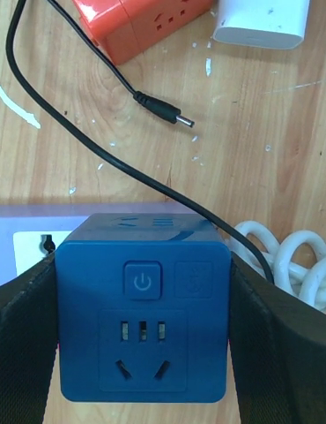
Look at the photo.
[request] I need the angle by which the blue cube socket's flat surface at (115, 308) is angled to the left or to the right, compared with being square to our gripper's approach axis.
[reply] left by 1°
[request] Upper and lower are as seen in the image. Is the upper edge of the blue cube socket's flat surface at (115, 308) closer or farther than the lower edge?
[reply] closer
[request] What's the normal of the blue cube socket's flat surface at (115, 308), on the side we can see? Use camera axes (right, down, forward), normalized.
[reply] x=-0.01, y=0.12, z=-0.99
